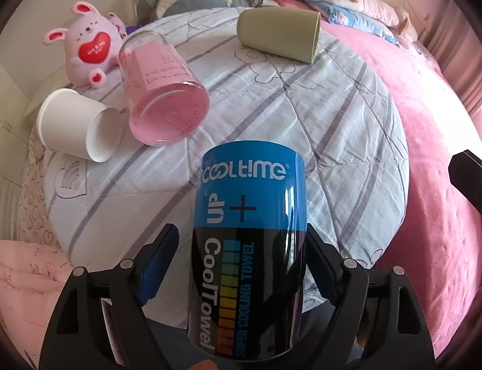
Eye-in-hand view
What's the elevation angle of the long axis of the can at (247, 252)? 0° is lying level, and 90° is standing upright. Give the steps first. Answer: Ends: upper (257, 140); lower (232, 359)
Axis, lower to upper (right, down, forward): [0.10, -0.94, 0.32]
Up: [0.01, -0.33, -0.94]
Result: 1 deg
